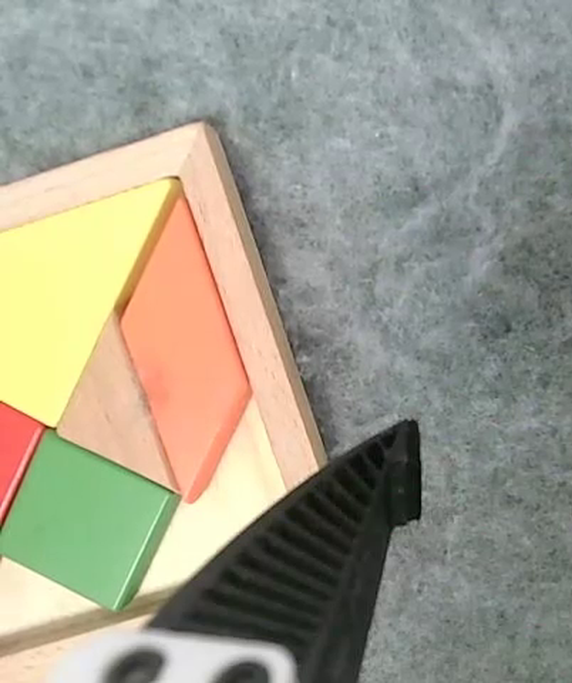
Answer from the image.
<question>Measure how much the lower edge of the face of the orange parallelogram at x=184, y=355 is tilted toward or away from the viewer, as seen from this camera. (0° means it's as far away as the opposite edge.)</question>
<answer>Away by 9°.</answer>
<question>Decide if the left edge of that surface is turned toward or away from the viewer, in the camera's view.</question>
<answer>Away.</answer>
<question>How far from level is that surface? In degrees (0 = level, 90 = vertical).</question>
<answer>2°.</answer>
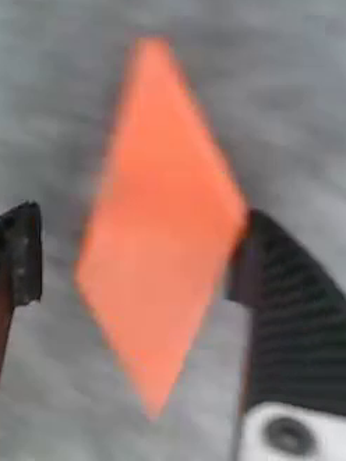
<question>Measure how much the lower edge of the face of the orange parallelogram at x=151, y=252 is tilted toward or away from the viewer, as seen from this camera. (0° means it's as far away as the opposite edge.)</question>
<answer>Away by 31°.</answer>
